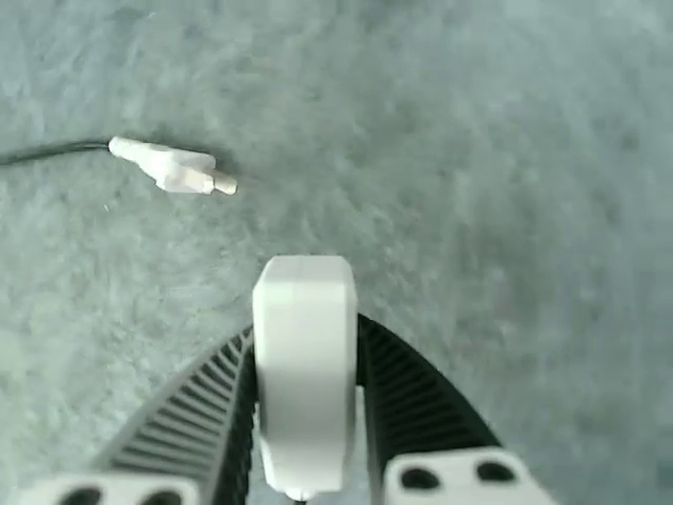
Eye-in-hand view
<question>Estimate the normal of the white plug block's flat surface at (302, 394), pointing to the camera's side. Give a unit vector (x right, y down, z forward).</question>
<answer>(0.00, 0.25, -0.97)</answer>
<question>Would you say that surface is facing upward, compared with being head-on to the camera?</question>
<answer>no</answer>
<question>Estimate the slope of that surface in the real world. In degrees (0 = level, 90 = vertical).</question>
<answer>18 deg</answer>
